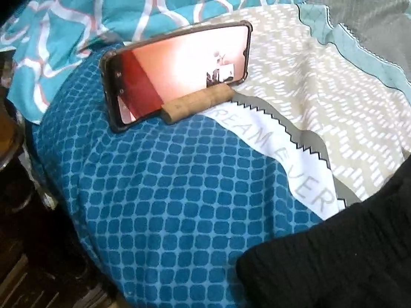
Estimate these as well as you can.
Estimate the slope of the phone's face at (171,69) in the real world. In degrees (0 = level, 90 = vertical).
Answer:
76 deg
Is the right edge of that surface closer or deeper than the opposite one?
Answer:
deeper
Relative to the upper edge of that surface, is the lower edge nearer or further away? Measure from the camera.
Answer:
further away
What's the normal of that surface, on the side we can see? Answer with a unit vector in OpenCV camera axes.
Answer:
[0.63, 0.39, -0.67]
